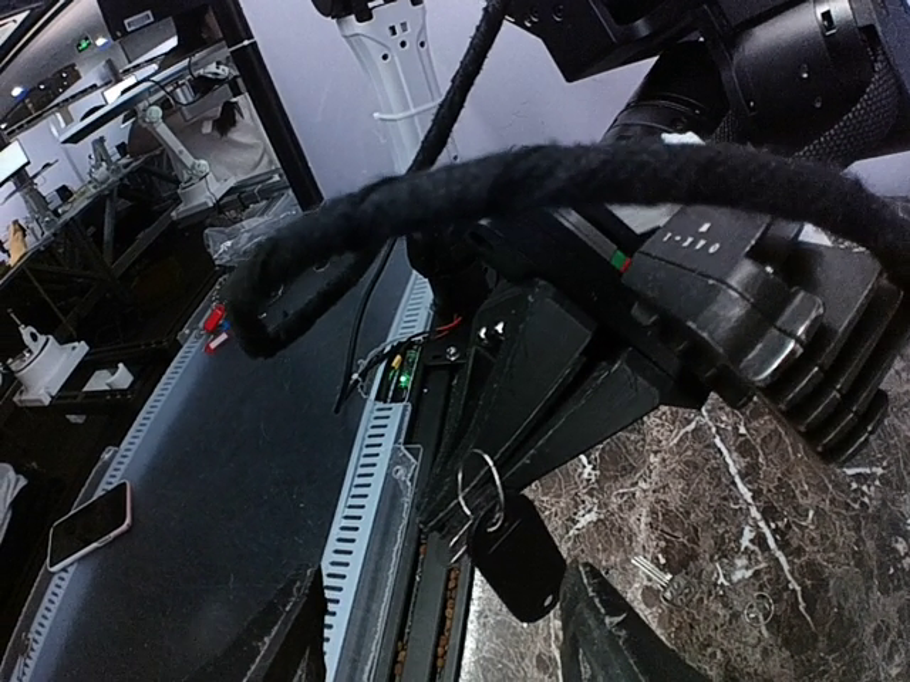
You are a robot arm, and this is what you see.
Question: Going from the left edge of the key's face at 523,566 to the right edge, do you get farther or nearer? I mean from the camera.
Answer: farther

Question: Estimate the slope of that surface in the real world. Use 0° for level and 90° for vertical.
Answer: 63°

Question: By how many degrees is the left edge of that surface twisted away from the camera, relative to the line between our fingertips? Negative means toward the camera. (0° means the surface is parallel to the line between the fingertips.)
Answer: -28

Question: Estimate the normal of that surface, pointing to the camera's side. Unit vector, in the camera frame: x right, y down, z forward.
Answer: x=0.49, y=-0.01, z=-0.87

